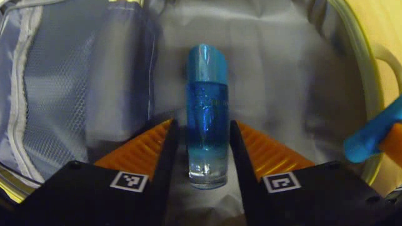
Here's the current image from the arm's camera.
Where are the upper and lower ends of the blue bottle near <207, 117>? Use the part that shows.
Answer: <209, 44> and <205, 188>
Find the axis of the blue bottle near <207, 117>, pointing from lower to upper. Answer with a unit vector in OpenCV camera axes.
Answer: [0.02, -1.00, 0.03]
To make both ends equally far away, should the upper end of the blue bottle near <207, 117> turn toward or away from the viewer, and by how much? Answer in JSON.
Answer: {"turn": "none", "degrees": 0}
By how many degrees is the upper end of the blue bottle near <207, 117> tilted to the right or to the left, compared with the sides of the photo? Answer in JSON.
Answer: {"direction": "right", "degrees": 1}
